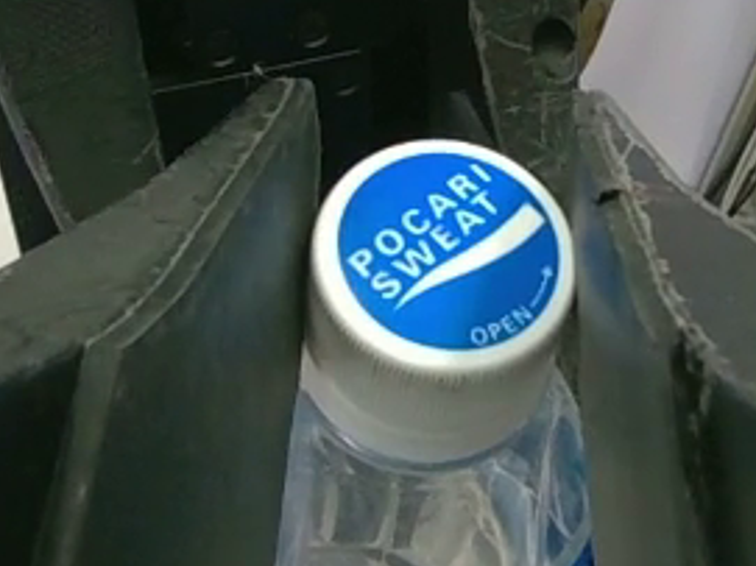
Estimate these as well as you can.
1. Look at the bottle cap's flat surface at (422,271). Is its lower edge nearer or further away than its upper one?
Nearer
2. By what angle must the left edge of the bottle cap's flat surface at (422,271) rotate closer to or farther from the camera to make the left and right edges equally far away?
Turn it 4° farther from the camera
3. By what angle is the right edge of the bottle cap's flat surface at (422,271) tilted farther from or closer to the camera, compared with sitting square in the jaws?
6° farther from the camera
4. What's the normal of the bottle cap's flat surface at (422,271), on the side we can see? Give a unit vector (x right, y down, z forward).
[0.03, -0.43, -0.90]
